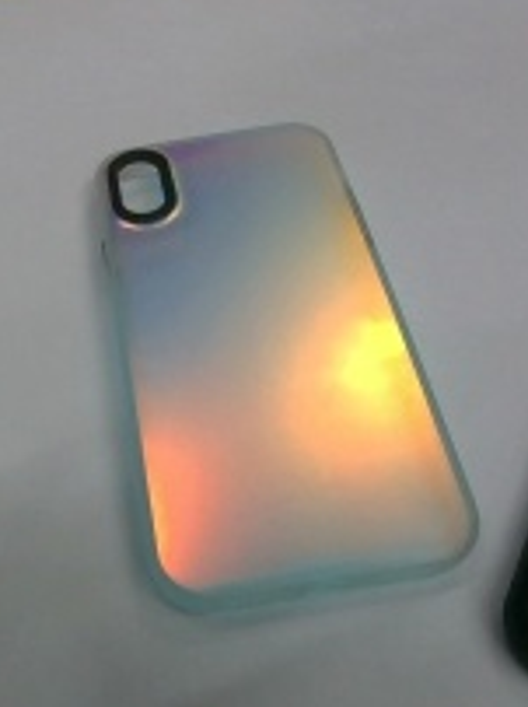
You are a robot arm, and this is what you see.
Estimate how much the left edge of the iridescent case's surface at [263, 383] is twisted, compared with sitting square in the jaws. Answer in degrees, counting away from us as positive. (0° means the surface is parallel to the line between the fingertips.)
1
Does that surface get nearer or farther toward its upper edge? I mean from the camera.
farther
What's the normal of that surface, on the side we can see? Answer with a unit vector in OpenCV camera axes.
[0.10, -0.55, -0.83]
